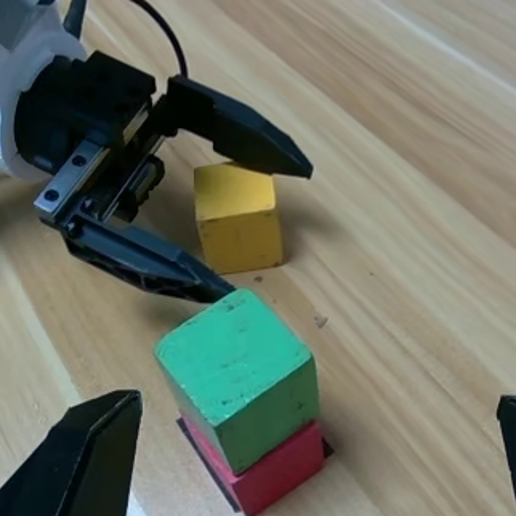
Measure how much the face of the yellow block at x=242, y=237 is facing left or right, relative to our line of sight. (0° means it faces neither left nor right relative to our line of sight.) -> Right by 6°.
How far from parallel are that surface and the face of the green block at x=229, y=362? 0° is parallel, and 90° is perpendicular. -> 88°.
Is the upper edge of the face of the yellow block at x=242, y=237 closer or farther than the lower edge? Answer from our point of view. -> Closer.
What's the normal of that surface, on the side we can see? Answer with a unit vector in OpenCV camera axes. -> x=0.09, y=0.70, z=-0.71
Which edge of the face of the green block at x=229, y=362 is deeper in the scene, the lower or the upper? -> Upper.
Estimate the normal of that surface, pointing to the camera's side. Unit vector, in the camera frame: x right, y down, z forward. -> x=-0.12, y=-0.68, z=-0.73
